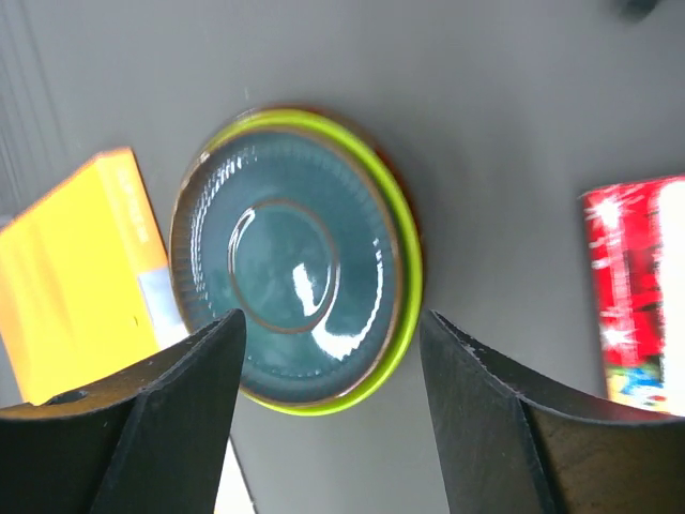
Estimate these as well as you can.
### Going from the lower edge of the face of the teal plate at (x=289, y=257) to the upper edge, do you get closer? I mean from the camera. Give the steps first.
Normal (right, down, forward): [-0.45, 0.13, -0.88]
Result: yes

